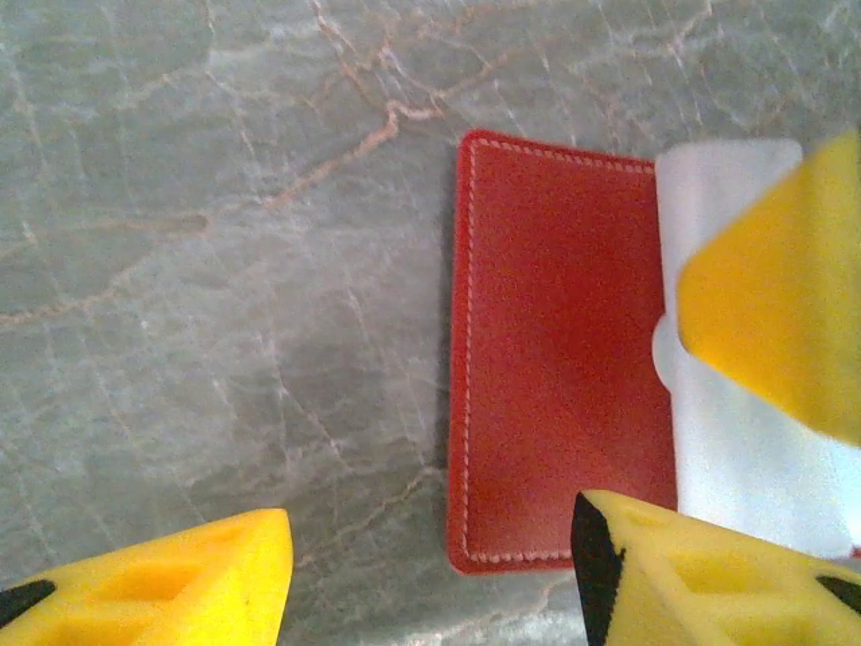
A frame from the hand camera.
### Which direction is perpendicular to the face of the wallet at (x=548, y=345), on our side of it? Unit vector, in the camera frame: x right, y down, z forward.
(0.17, -0.14, -0.98)

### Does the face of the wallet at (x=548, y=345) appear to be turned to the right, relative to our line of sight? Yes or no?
Yes

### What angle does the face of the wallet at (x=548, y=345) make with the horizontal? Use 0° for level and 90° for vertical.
2°

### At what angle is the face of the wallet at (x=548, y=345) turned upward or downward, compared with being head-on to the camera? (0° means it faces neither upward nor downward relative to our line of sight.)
Up by 6°

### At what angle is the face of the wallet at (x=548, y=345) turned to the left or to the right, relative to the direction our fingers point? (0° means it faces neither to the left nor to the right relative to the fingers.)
Right by 12°

